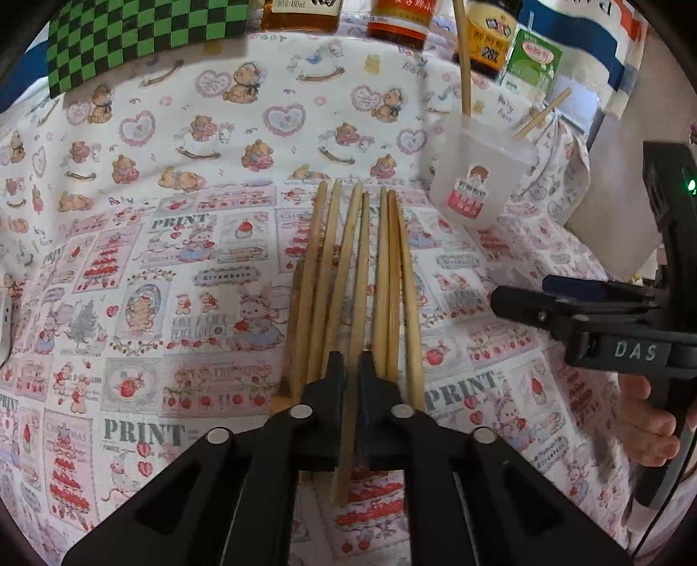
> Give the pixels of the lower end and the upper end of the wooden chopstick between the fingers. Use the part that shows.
(340, 505) and (367, 192)
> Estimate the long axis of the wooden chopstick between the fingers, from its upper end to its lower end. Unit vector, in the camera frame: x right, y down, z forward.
x=-0.09, y=0.75, z=-0.66
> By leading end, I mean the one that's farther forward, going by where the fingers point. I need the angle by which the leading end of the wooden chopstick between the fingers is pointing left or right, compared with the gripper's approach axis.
7 degrees right
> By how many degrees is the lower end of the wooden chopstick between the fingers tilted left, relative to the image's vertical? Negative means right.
5
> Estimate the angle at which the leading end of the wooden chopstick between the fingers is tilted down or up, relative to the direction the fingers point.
35 degrees up
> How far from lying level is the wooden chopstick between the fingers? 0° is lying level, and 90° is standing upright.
0 degrees
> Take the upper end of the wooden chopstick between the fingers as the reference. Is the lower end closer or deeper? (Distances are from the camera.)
Closer
